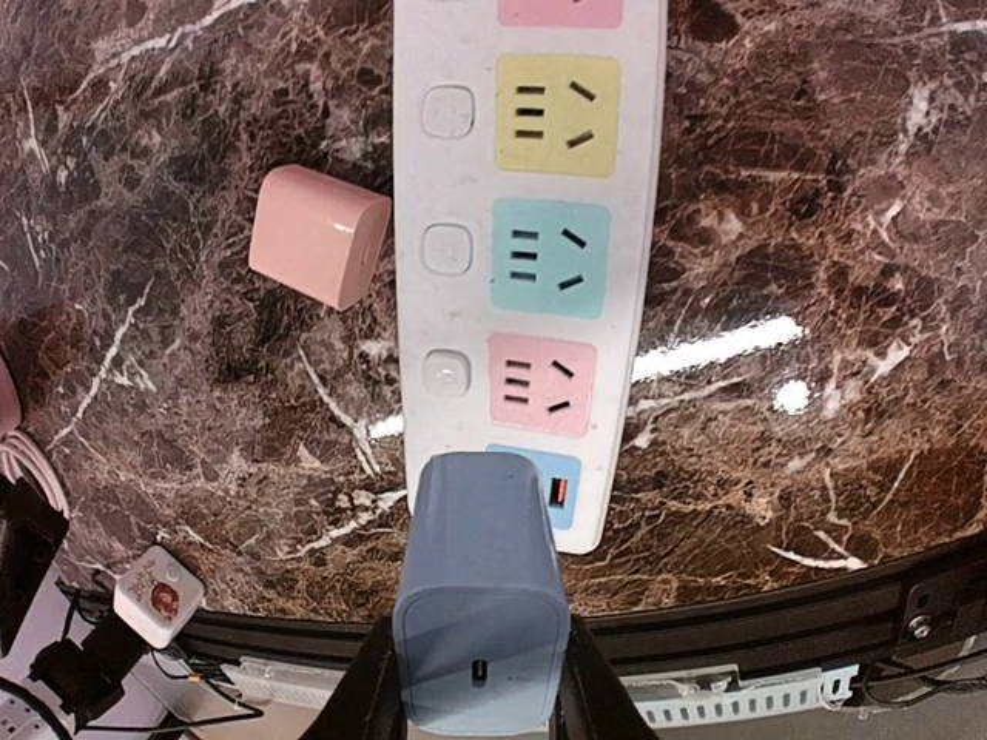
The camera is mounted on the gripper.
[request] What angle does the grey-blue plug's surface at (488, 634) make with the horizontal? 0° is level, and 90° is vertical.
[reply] 18°
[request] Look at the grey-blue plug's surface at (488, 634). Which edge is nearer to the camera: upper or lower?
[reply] the upper edge
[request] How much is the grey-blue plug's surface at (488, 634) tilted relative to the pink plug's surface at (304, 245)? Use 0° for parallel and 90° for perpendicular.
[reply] 18°
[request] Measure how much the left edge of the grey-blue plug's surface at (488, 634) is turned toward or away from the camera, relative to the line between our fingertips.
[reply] 0°
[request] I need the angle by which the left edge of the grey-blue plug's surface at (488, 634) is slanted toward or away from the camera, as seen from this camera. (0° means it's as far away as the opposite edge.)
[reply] toward the camera by 1°
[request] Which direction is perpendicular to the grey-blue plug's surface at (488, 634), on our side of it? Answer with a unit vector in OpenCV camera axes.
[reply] x=0.02, y=0.26, z=-0.96
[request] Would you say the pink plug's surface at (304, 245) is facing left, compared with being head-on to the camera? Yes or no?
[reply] yes
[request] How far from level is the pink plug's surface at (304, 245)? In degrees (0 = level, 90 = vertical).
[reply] 0°
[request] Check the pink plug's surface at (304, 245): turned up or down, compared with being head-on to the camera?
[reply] down
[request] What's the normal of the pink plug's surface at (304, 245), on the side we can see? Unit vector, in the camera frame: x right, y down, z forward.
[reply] x=-0.25, y=0.42, z=-0.87
